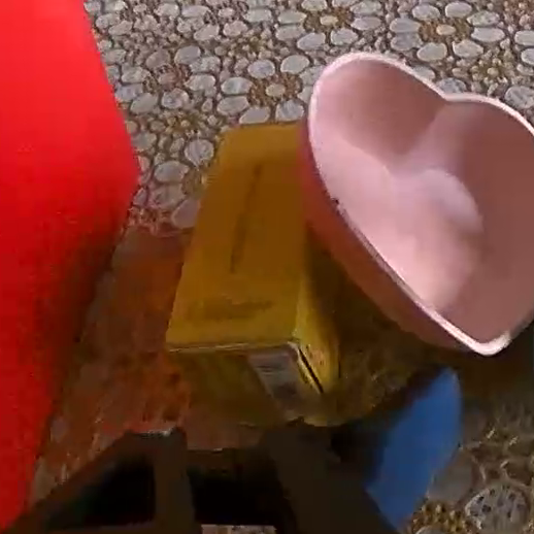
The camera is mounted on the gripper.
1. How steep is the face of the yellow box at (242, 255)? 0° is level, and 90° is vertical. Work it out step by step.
Normal (right, down, forward): x=-0.28, y=-0.65, z=-0.70
Up: x=-0.26, y=-0.66, z=-0.71
Result: 1 deg
